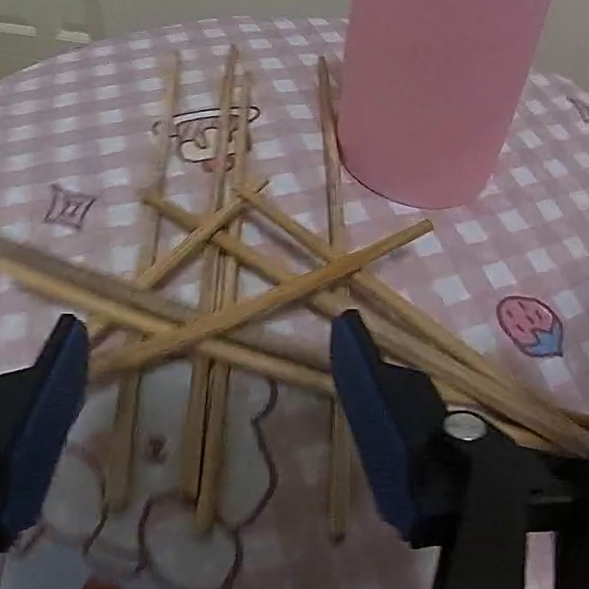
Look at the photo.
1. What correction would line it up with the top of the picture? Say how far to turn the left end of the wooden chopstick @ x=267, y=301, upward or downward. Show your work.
Ends: left x=100, y=370; right x=431, y=224
Result: turn it 24 degrees upward
